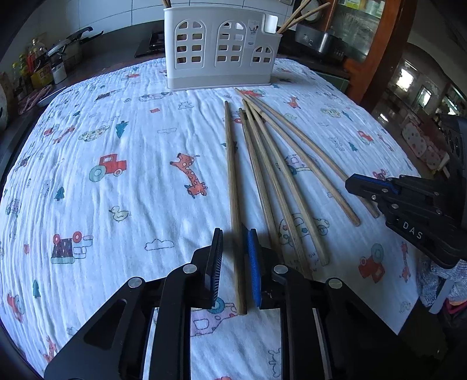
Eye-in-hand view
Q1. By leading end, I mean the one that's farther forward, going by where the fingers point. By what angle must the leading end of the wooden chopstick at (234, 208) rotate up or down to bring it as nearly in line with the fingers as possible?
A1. Turn it down by 42 degrees.

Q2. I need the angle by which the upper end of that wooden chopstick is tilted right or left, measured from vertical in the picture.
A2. Left by 5 degrees.

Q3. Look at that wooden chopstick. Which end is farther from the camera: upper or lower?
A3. The upper end.

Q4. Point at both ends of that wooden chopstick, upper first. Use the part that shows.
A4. (226, 101) and (243, 315)

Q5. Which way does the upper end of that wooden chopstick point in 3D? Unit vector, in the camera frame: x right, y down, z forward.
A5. x=-0.07, y=-0.84, z=0.53

